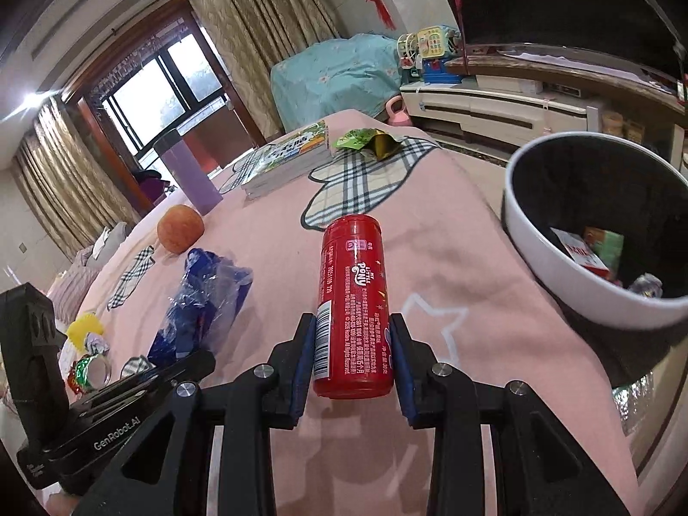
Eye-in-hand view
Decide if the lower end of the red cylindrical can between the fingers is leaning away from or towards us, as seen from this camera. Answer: towards
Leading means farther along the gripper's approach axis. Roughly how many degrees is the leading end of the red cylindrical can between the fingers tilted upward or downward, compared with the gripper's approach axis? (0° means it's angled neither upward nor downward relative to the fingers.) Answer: 35° up
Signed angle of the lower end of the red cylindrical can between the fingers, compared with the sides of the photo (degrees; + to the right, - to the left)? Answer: 0
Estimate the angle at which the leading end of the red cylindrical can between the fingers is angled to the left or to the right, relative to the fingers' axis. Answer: 0°
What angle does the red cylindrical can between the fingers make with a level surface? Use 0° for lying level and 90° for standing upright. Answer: 6°
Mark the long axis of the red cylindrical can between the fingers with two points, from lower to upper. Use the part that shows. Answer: (353, 398) and (352, 214)
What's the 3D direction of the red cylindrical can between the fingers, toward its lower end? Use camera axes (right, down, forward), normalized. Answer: x=-0.02, y=0.78, z=-0.63
